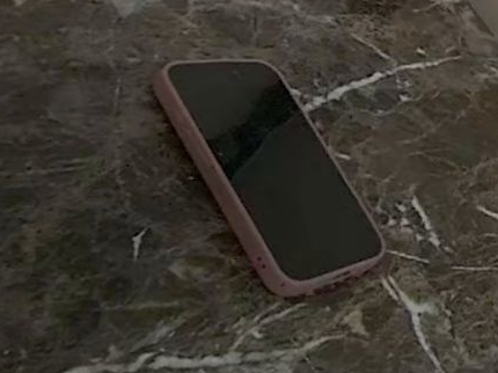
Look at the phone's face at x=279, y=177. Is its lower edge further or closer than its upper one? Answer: Closer.
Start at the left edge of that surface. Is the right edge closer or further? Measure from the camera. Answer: Further.
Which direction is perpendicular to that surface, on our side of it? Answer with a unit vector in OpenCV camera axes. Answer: (0.51, -0.61, -0.60)
